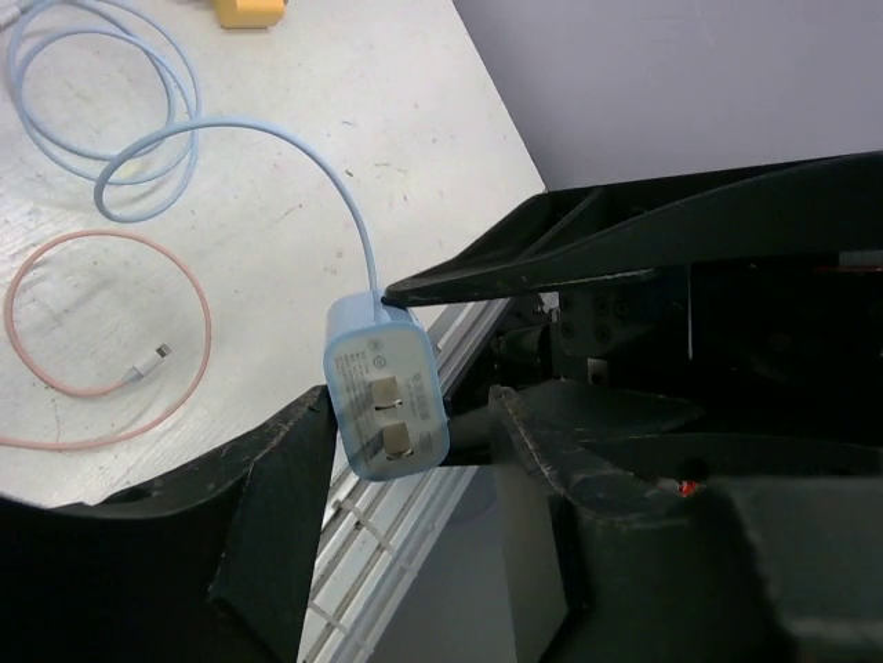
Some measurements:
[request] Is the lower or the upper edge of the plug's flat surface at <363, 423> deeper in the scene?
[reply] lower
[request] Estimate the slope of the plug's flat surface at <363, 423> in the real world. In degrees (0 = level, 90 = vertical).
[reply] 44°
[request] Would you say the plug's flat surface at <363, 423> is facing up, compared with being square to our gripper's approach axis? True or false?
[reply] true
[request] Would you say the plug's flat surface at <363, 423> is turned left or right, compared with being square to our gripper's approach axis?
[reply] right
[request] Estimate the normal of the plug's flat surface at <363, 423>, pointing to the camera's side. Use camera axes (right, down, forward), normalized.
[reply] (0.14, 0.24, -0.96)
